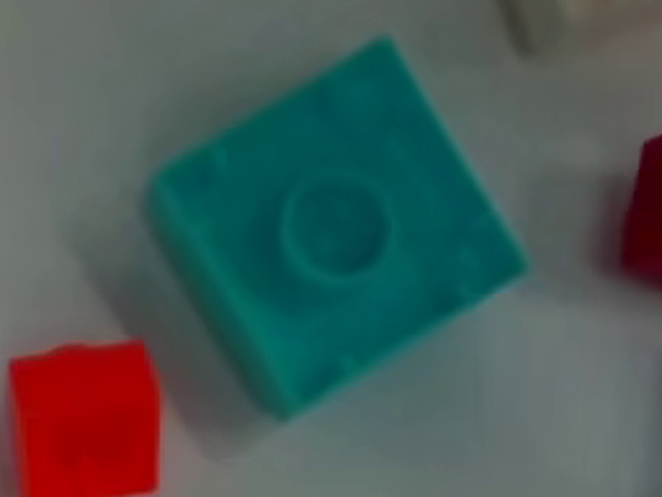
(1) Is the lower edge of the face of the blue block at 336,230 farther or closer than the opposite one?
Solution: closer
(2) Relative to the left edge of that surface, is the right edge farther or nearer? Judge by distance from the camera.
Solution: farther
